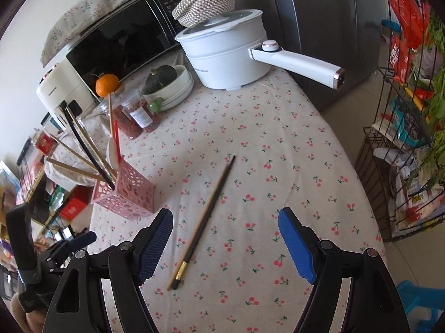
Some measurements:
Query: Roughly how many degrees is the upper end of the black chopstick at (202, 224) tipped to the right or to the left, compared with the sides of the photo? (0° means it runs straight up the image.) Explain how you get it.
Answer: Ends: upper (233, 155); lower (171, 291)
Result: to the right by 25°
